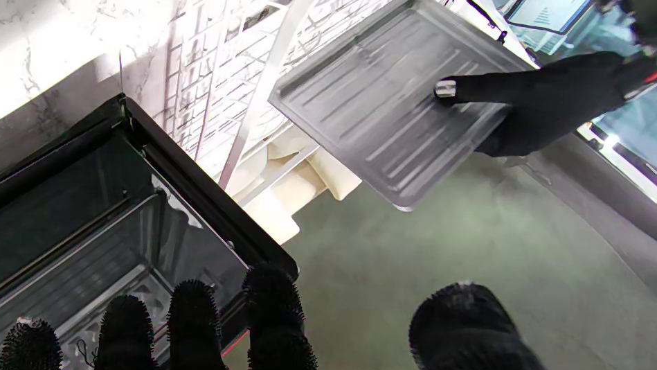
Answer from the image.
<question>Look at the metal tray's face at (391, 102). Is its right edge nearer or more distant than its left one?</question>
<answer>More distant</answer>
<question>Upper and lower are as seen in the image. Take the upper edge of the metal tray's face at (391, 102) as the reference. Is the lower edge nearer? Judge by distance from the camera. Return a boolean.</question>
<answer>True</answer>
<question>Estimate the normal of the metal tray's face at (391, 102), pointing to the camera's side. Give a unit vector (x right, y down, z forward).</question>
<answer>[0.32, -0.48, -0.82]</answer>
